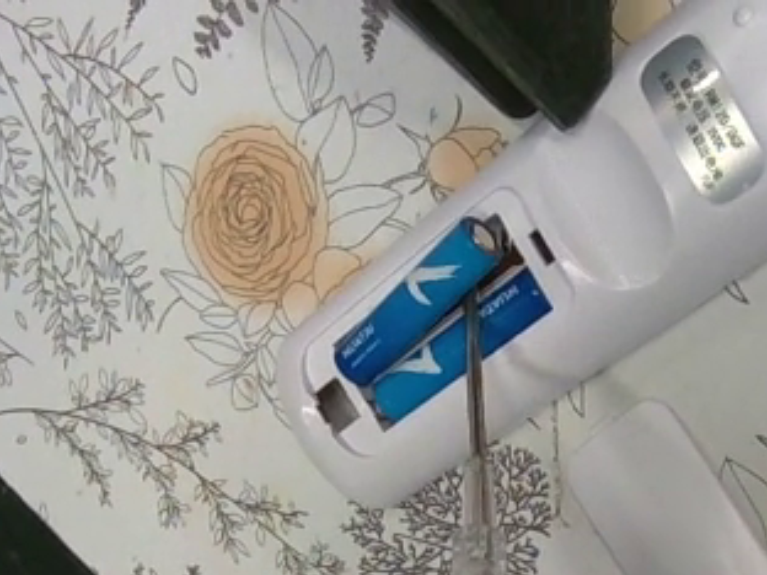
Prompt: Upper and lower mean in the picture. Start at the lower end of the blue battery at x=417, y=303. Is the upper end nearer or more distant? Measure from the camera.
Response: nearer

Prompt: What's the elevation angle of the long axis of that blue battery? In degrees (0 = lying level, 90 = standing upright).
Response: 2 degrees

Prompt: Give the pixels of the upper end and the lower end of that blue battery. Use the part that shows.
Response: x=491, y=227 and x=346, y=378

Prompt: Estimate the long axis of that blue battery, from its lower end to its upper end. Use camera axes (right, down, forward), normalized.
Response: [0.66, -0.68, -0.34]

